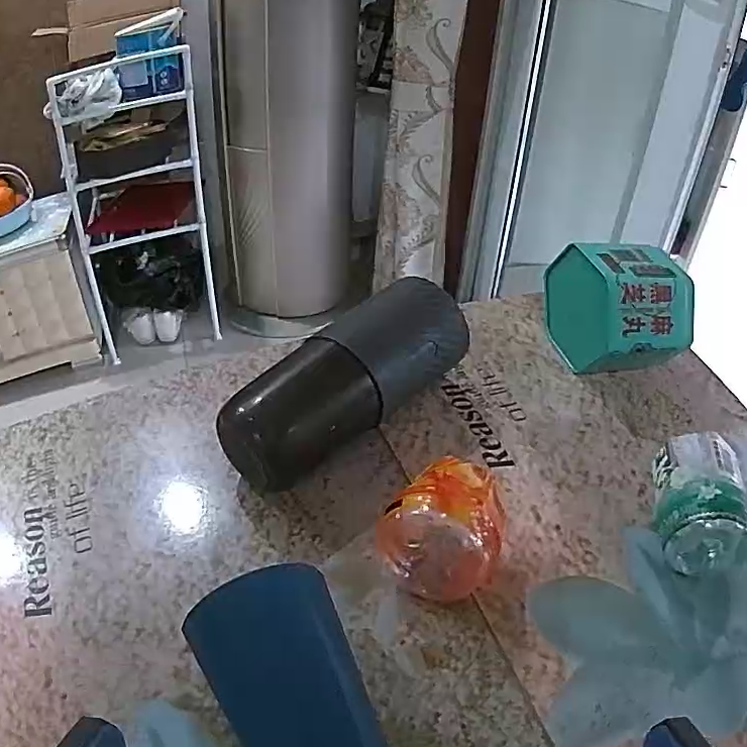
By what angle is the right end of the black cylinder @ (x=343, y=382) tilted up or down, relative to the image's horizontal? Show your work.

Ends: right (x=457, y=304); left (x=232, y=465)
Result: 36° up

